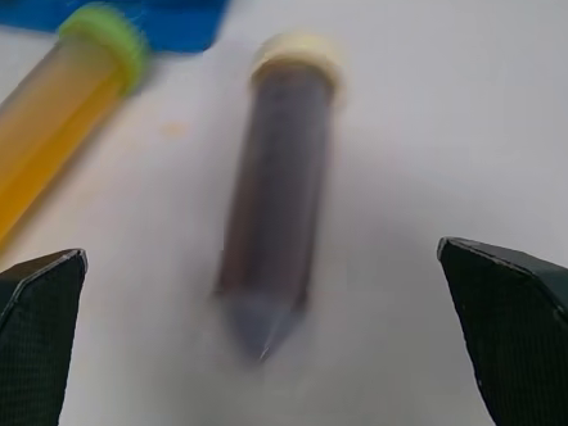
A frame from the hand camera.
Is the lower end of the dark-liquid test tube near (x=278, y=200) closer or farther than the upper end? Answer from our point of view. Closer.
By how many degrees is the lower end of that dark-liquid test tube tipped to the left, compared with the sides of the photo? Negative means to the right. 9
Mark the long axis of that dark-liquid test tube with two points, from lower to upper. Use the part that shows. (x=252, y=359) and (x=304, y=34)
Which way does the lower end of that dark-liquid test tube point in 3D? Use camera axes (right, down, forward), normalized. [-0.12, 0.84, -0.53]
